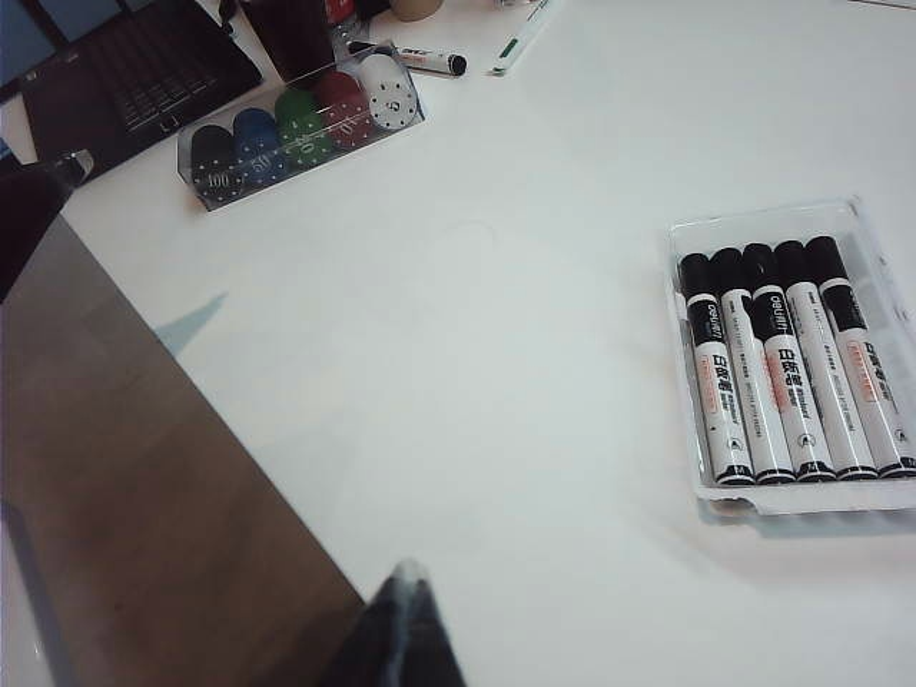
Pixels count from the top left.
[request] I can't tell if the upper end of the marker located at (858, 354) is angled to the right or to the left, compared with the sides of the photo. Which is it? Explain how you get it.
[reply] Ends: upper (817, 237); lower (902, 478)
Result: To the left.
